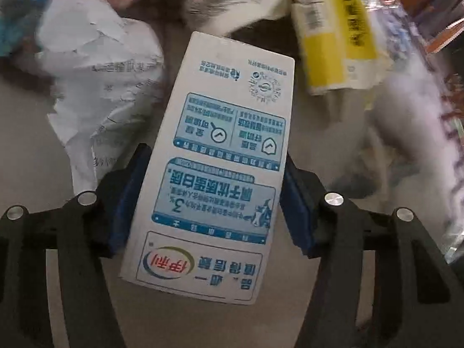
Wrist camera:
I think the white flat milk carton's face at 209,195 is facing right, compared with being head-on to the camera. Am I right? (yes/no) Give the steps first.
Normal (right, down, forward): x=0.23, y=-0.16, z=-0.96
Result: yes
